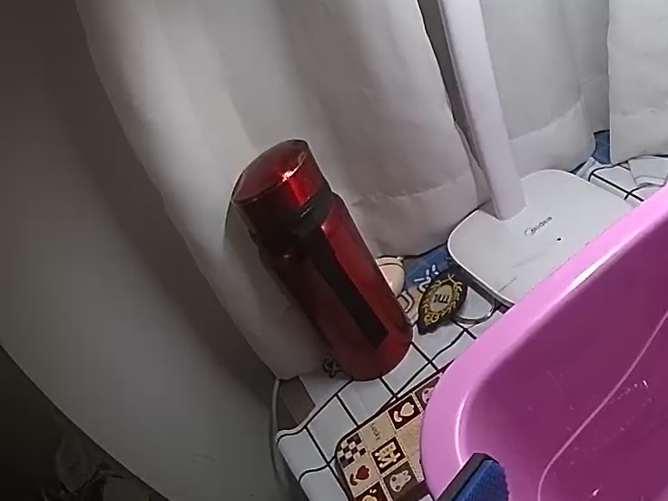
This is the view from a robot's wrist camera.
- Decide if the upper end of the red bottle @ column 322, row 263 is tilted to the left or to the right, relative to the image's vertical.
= To the left
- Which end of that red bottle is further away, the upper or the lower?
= The lower end
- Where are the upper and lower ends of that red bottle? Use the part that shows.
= column 261, row 153 and column 392, row 368
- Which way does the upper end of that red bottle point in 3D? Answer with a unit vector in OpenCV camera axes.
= (-0.49, -0.75, -0.44)
